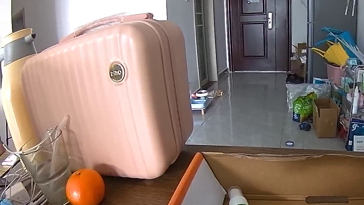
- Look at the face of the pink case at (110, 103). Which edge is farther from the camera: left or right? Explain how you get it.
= Normal (right, down, forward): [-0.33, 0.34, -0.88]
Result: The left edge.
